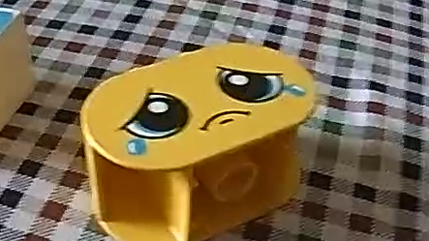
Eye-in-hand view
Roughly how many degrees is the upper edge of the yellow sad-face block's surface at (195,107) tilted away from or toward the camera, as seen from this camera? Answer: 49 deg away from the camera.
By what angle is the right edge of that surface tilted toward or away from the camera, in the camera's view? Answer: 3 deg away from the camera.
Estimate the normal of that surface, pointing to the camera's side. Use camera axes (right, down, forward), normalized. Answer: (0.05, -0.75, -0.66)
